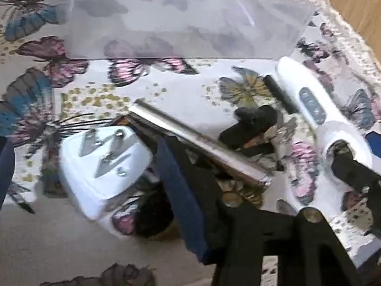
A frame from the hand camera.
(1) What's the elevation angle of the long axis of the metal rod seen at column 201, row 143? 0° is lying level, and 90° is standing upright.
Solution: 1 deg
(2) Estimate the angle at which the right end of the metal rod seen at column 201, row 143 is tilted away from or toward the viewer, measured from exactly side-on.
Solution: 7 deg away
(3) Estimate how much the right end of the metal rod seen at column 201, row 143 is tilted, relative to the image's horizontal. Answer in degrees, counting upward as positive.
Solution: -30
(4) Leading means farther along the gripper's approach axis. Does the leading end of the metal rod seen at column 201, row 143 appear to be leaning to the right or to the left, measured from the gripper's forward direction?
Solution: Left
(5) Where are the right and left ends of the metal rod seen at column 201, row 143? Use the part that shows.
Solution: column 269, row 183 and column 131, row 102
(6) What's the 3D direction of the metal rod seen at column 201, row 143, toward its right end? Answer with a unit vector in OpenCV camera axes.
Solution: (0.86, 0.51, 0.09)
